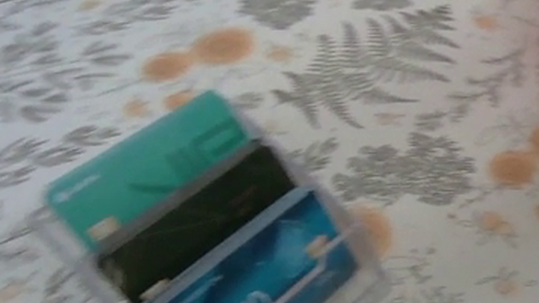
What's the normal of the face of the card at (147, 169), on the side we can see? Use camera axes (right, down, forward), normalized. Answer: x=0.27, y=-0.17, z=-0.95
